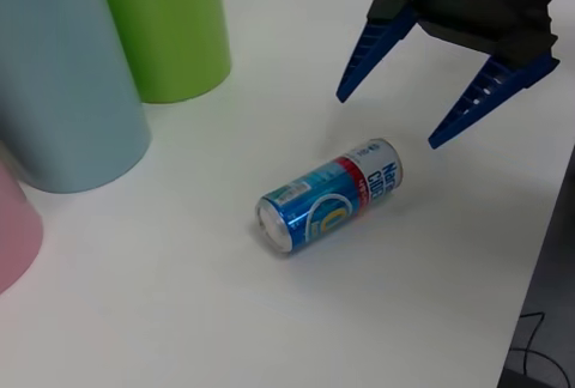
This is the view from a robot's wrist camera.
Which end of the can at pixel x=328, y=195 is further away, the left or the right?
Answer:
the right end
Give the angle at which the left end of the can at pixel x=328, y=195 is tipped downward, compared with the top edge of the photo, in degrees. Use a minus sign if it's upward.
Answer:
31
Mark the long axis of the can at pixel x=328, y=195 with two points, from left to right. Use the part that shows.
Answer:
x=263, y=234 and x=397, y=155
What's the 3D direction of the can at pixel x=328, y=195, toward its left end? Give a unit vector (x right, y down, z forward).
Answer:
x=-0.80, y=0.46, z=-0.38
